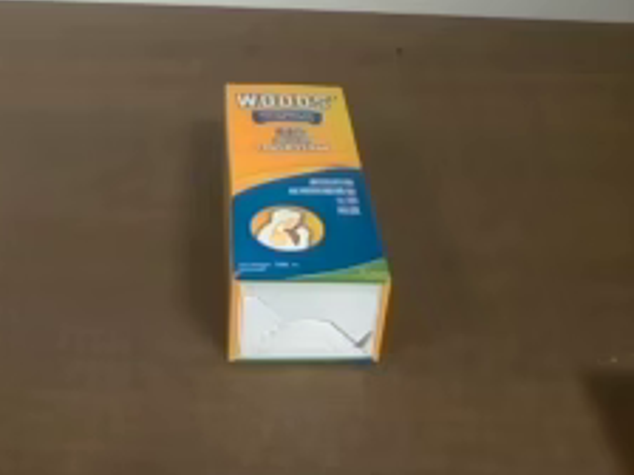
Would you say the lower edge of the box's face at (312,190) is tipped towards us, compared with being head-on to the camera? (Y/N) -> Y
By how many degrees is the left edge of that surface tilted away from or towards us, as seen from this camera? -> Towards us by 4 degrees.
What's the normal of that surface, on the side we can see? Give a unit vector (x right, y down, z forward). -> [0.05, -0.77, -0.63]
